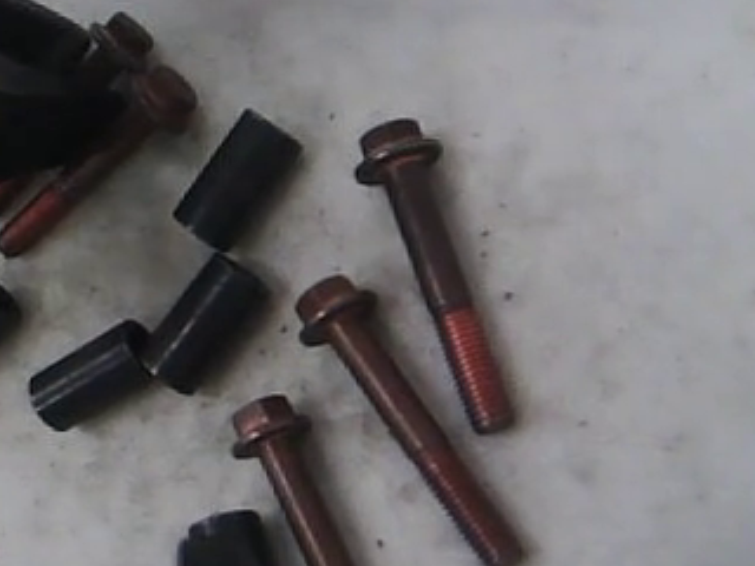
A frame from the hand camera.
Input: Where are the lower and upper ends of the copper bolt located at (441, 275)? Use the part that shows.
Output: (498, 431) and (385, 123)
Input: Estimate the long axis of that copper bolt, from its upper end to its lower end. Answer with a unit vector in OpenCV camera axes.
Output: [0.31, 0.92, -0.26]
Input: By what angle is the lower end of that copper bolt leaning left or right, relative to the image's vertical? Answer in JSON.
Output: {"direction": "right", "degrees": 20}
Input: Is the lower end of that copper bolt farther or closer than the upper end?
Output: Closer.
